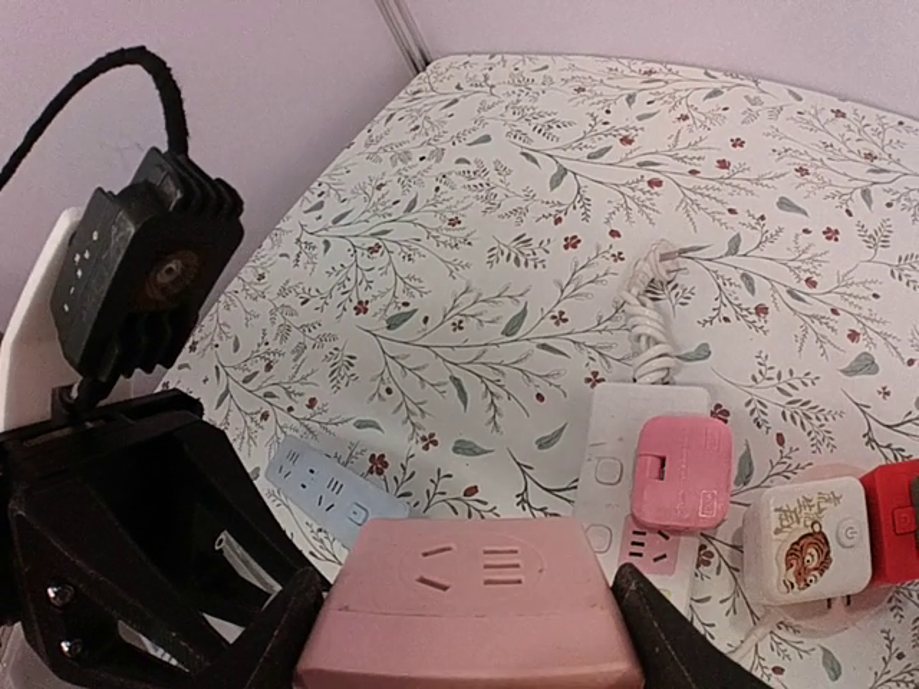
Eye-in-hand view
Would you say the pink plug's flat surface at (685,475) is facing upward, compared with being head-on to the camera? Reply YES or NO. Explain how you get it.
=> Normal (right, down, forward): [-0.40, -0.51, -0.76]
Result: YES
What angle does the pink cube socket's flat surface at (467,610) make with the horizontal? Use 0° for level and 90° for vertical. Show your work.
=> Normal (right, down, forward): [-0.02, -0.99, -0.10]
Up: [-0.35, -0.49, -0.80]
Result: 55°.
